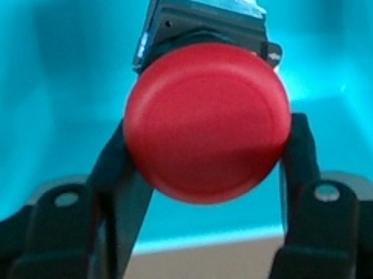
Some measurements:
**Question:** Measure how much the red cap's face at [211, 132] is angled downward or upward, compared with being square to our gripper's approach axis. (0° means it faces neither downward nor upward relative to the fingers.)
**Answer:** 2° down

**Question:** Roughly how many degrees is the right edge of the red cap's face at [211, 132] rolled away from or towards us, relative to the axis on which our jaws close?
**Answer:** 5° away

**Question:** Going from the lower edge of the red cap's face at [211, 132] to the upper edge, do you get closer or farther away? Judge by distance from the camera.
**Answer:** closer

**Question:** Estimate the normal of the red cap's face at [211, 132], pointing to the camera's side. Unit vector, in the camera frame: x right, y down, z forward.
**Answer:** (-0.01, 0.45, -0.89)

